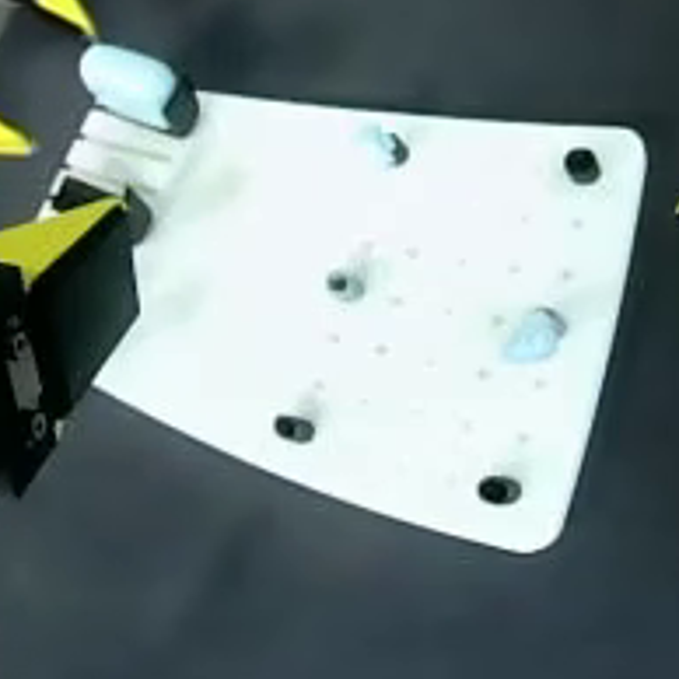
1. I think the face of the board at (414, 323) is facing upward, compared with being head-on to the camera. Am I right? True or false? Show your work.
Normal (right, down, forward): [-0.45, -0.23, -0.86]
Result: True.
